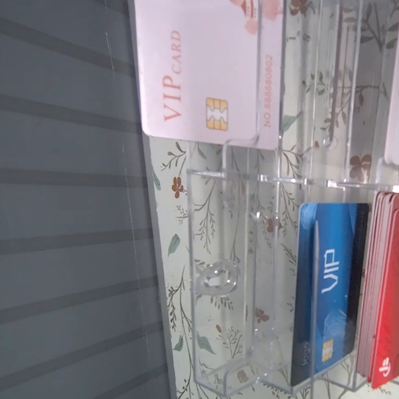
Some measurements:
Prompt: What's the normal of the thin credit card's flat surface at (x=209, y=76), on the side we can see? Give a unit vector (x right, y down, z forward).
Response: (-0.05, 0.09, -0.99)

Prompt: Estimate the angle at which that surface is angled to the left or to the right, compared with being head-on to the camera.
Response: 0 degrees

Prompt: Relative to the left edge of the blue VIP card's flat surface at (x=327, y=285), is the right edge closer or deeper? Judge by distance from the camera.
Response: deeper

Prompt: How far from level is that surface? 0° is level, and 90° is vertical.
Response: 77 degrees

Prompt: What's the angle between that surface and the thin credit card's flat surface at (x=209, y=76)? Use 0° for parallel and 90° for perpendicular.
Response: 27 degrees

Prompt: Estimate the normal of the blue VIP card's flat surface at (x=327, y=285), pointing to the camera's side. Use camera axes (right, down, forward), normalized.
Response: (0.41, 0.04, -0.91)

